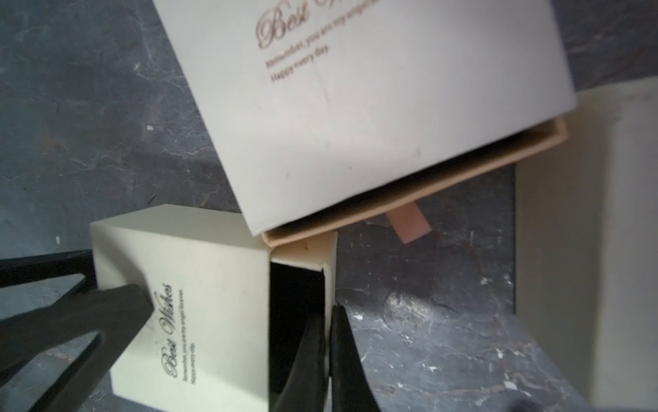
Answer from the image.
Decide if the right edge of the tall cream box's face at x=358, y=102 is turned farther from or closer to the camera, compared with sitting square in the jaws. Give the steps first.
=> Normal (right, down, forward): (-0.18, 0.21, -0.96)
Line between the fingertips: (1.00, 0.01, 0.02)
Result: Closer
